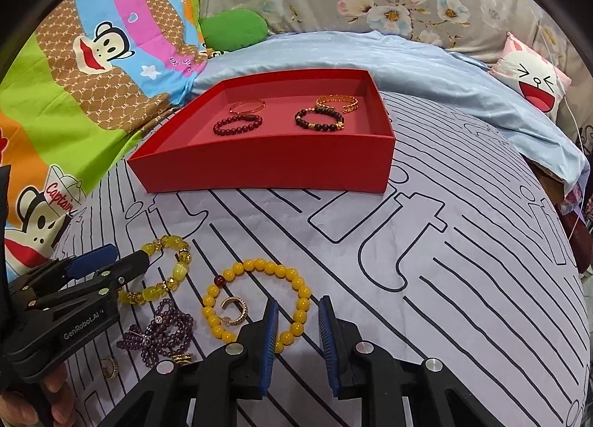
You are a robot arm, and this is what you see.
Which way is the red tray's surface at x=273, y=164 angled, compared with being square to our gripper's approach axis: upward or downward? Down.
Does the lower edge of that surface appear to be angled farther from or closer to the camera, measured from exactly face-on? Farther.
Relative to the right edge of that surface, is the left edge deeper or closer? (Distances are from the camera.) Deeper.
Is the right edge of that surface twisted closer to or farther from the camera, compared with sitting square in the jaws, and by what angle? 10° closer.
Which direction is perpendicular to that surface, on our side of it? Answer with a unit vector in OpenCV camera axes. [-0.17, 0.76, -0.62]
